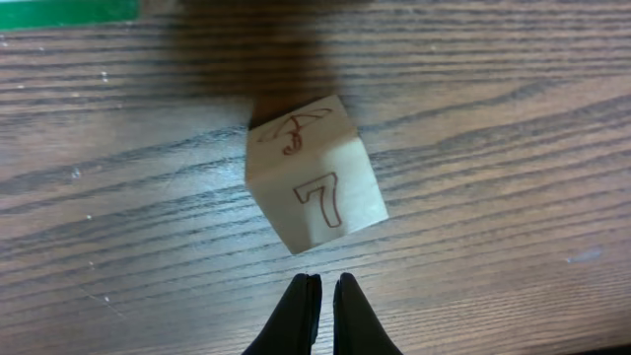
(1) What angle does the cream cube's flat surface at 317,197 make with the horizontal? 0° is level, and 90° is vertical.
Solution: 6°
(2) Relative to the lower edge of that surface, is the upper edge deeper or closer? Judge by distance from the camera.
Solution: closer
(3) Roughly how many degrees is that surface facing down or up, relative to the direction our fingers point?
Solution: down by 1°
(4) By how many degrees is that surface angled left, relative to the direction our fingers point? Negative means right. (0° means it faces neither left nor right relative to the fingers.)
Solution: -8
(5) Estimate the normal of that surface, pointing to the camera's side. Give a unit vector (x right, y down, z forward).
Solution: [0.13, 0.45, -0.88]
